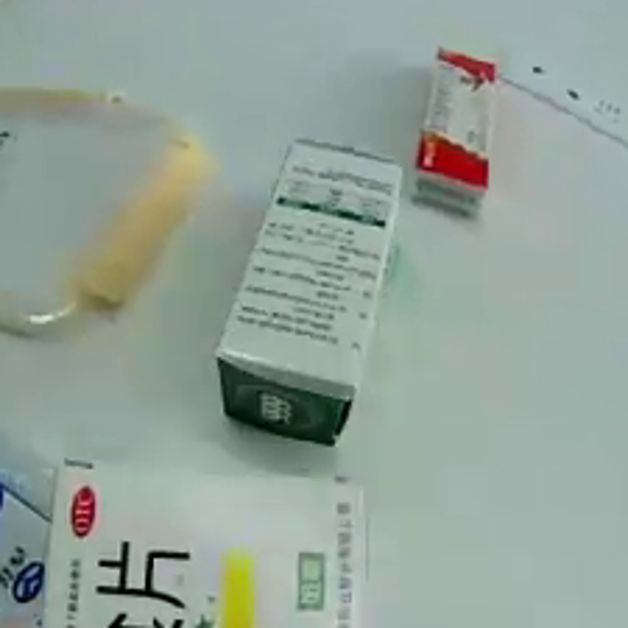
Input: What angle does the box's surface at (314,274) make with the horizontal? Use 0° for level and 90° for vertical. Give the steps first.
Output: Normal (right, down, forward): [0.08, -0.55, -0.83]
Up: [0.08, -0.55, -0.83]
Result: 0°
